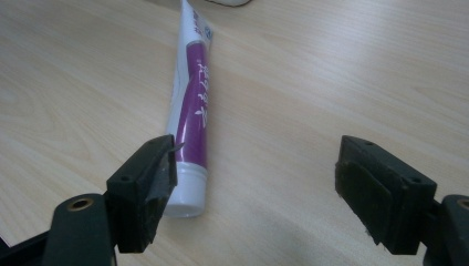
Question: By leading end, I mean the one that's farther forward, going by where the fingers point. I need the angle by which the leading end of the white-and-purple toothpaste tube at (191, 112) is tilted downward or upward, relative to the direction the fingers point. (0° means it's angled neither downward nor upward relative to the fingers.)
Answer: up by 40 degrees

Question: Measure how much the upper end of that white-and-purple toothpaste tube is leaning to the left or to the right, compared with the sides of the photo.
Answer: right by 1 degree

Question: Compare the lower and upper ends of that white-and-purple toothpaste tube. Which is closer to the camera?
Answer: lower

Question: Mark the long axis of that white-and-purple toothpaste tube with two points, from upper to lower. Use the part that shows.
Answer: (193, 1) and (189, 216)

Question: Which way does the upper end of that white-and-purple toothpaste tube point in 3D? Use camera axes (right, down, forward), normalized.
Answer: x=-0.08, y=-0.84, z=0.53

